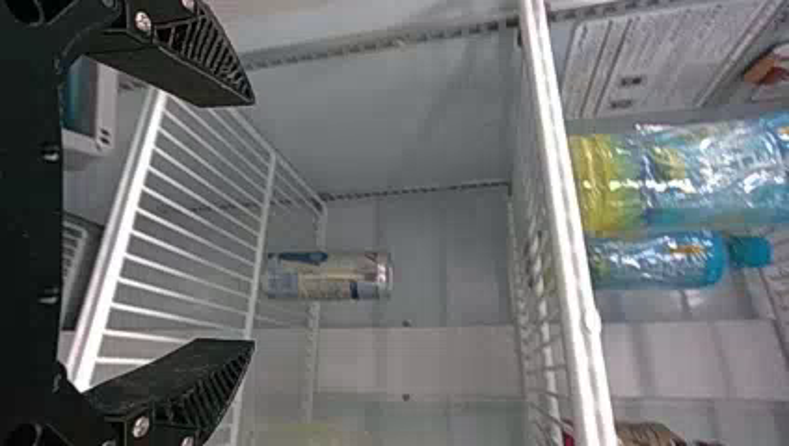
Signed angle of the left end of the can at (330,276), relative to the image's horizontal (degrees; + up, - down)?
1
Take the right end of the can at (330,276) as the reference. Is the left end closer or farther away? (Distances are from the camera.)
farther away
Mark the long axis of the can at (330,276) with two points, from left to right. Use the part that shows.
(265,275) and (391,276)
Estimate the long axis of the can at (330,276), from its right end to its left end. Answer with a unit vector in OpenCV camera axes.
[-1.00, 0.00, 0.08]
